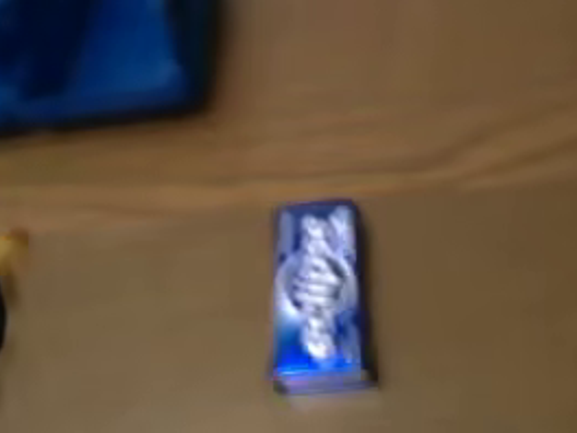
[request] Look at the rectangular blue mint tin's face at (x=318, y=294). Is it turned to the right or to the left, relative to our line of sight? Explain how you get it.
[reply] Normal (right, down, forward): [-0.19, -0.51, -0.84]
Result: Left
